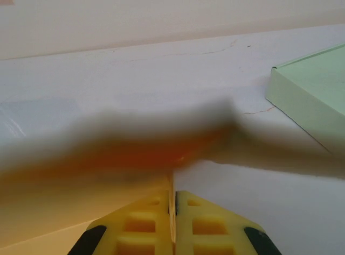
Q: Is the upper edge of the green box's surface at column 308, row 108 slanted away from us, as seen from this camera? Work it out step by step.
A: Normal (right, down, forward): x=-0.94, y=0.31, z=-0.13
Result: no
